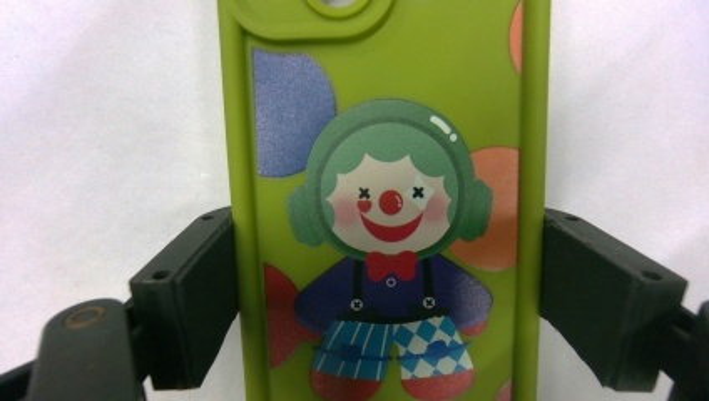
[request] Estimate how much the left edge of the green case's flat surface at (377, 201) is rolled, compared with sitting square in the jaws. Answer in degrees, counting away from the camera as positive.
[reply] 0
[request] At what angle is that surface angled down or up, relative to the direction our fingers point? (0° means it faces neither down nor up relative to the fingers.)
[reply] 10 degrees up
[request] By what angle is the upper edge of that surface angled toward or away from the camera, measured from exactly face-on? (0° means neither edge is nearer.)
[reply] 8 degrees toward the camera
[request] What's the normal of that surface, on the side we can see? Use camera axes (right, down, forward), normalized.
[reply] x=0.00, y=0.13, z=-0.99
